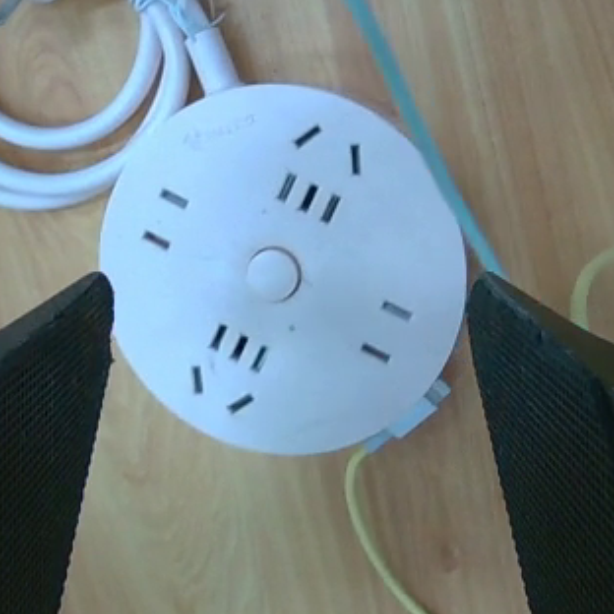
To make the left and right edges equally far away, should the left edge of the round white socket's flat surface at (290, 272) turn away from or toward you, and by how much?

Turn it toward me by 12°

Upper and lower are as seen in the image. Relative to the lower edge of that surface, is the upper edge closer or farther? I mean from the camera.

Closer

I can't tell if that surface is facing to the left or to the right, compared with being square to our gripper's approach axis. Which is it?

Left

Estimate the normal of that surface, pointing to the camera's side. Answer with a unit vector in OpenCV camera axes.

x=-0.19, y=0.25, z=-0.95

